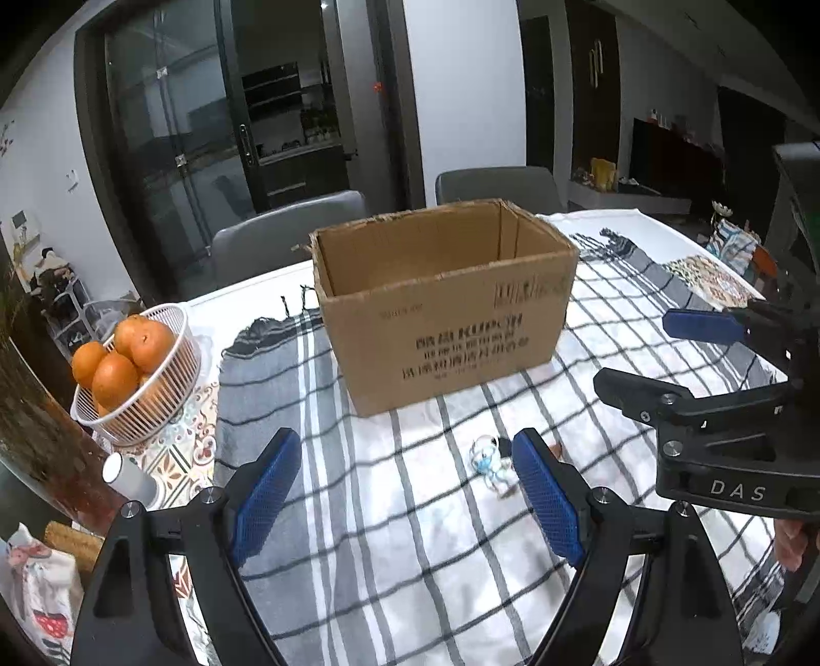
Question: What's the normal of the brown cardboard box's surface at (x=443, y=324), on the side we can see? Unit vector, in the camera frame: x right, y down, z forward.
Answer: x=0.26, y=0.64, z=-0.73

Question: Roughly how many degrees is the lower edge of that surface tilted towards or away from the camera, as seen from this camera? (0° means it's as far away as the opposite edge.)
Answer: Away from the camera by 41 degrees

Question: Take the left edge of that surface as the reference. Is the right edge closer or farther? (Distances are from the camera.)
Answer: Farther

